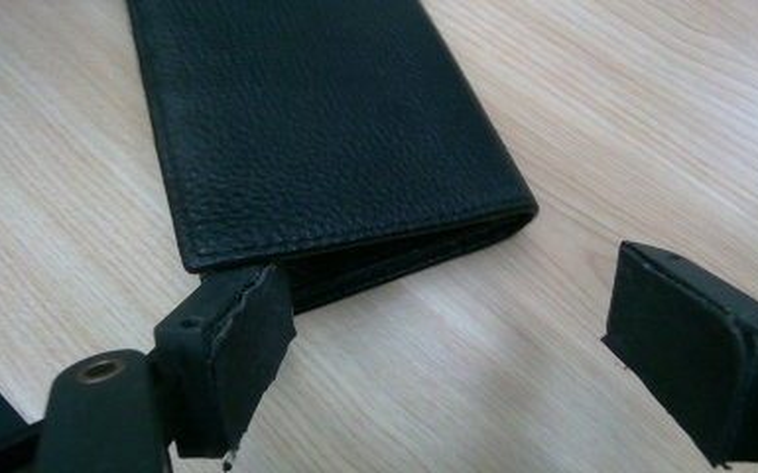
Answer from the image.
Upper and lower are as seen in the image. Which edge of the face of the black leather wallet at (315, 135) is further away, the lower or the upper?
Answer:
Upper
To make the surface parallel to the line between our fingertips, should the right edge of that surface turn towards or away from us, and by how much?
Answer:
Turn it 11 degrees towards us
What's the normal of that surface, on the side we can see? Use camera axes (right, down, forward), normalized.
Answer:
(0.12, -0.43, -0.89)
